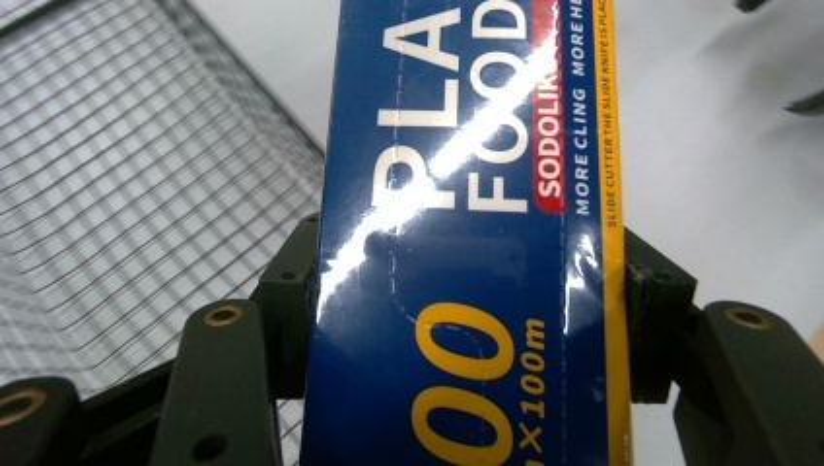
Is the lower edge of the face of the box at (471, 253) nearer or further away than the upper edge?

nearer

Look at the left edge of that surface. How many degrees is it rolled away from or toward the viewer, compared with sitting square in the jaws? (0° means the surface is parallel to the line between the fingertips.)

4° away from the viewer

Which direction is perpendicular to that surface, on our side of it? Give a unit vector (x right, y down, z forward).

(-0.08, -0.20, -0.98)

